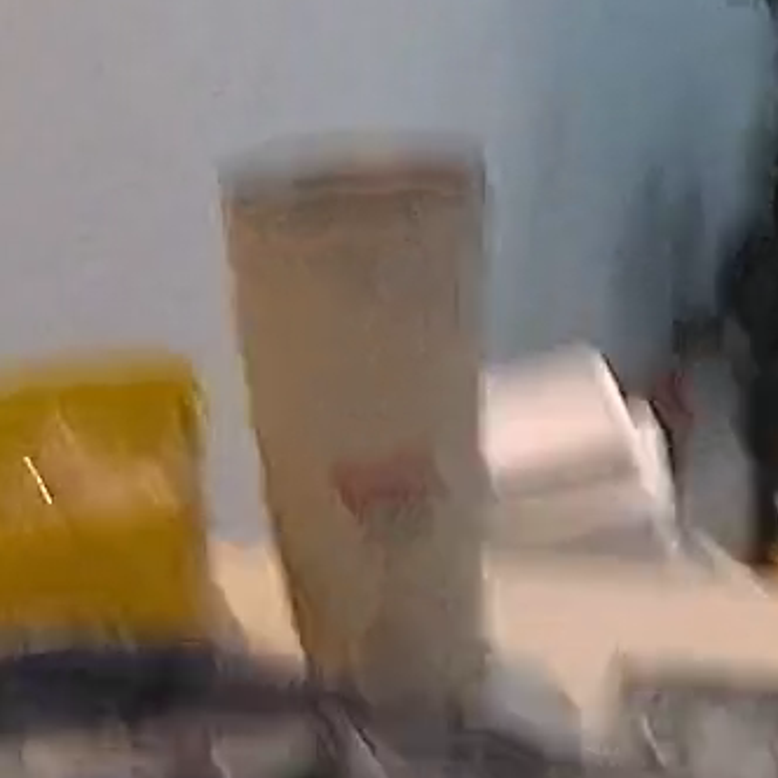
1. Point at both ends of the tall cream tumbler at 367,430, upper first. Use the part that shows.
349,149 and 405,709
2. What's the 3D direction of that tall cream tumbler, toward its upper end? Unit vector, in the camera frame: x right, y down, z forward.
(-0.09, -0.93, -0.36)
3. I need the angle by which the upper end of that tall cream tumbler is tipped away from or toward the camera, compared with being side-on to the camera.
23° toward
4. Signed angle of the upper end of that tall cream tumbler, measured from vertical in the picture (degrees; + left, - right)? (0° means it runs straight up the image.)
6
